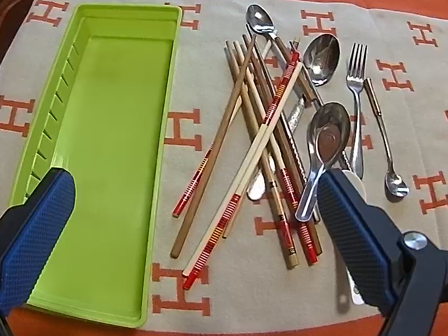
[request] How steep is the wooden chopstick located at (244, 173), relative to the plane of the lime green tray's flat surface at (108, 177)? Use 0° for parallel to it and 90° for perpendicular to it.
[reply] 6 deg
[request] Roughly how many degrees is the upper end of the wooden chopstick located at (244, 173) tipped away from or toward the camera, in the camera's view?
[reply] away by 19 deg
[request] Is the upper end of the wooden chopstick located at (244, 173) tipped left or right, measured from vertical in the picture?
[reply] right
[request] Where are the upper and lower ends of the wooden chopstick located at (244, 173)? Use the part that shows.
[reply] (299, 55) and (182, 287)
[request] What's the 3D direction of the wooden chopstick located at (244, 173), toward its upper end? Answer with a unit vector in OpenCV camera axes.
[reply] [0.45, -0.85, 0.26]
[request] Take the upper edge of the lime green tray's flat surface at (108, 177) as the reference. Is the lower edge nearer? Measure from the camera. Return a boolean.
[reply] true
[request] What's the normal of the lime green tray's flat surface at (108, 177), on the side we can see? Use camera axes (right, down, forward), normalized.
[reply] [0.10, -0.35, -0.93]
